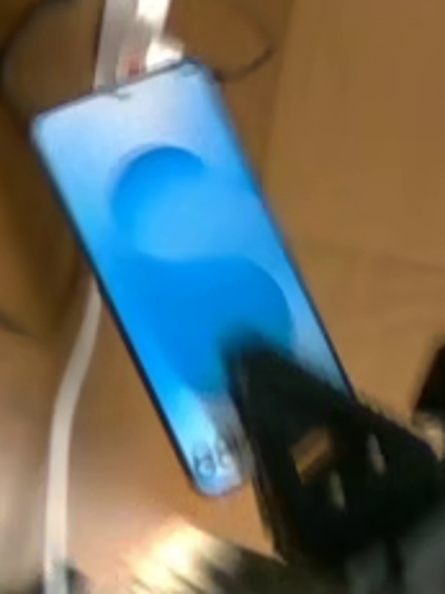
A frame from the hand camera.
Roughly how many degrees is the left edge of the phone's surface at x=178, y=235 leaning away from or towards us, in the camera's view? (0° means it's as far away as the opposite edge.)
towards by 6 degrees
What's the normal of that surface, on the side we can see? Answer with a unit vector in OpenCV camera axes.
[0.15, 0.14, -0.98]
